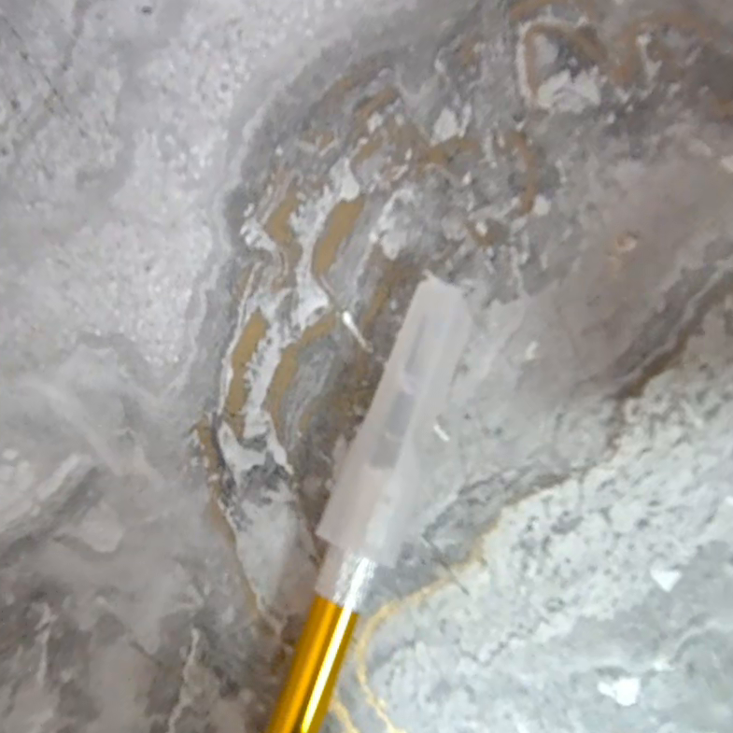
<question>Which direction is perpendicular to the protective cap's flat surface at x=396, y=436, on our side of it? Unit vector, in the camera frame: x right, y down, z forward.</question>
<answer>x=0.28, y=-0.13, z=-0.95</answer>
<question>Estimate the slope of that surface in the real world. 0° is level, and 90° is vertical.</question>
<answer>1°</answer>
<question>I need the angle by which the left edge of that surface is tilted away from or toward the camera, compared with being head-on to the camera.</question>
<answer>toward the camera by 19°</answer>
